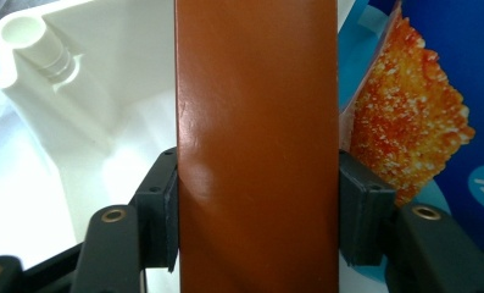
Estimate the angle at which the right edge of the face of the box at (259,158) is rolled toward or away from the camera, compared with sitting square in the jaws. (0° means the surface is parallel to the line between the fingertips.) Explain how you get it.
Normal (right, down, forward): (0.06, 0.02, -1.00)
Line between the fingertips: (1.00, 0.01, 0.06)
Result: 0 degrees.
